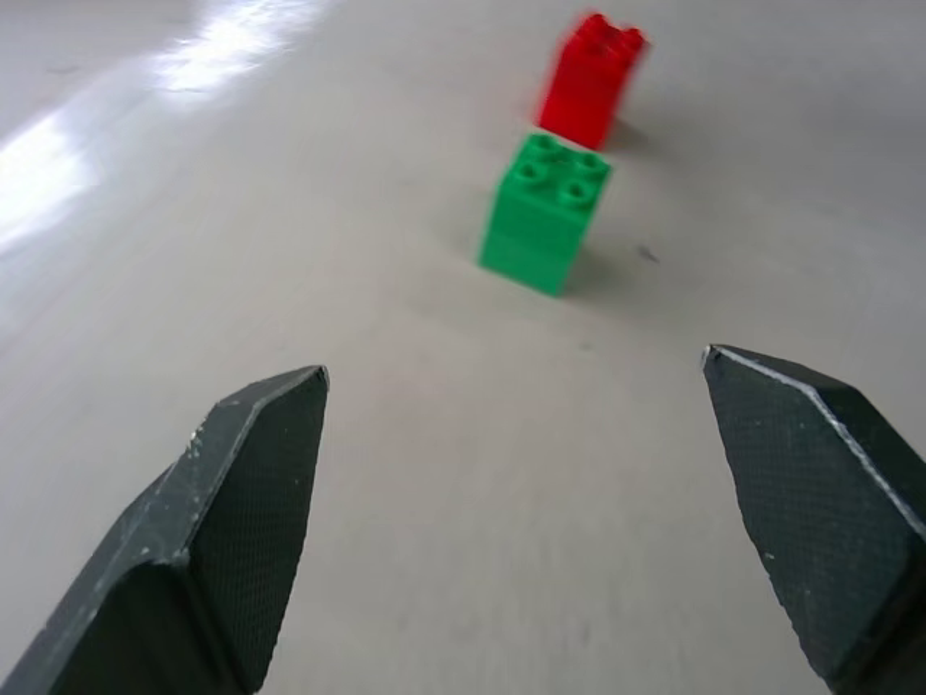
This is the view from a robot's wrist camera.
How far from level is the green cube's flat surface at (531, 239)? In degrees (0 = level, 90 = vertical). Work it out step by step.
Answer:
Normal (right, down, forward): (-0.34, 0.65, -0.67)
Up: (0.13, -0.52, -0.84)
Result: 79°
